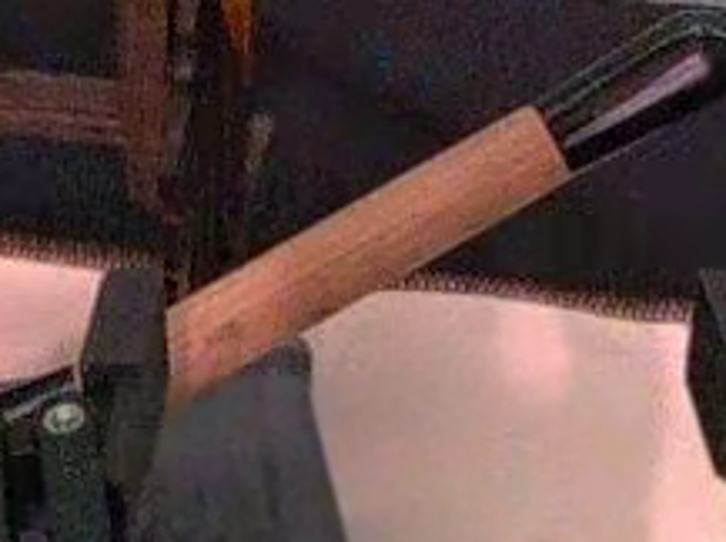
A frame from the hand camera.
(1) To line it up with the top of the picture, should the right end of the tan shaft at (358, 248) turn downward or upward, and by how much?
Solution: Turn it 30° down.
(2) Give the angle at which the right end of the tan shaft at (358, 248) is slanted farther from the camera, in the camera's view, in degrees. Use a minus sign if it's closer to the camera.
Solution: -6
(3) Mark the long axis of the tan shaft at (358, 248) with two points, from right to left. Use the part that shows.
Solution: (551, 135) and (157, 365)
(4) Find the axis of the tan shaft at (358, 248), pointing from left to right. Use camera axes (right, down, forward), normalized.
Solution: x=0.86, y=-0.49, z=-0.11
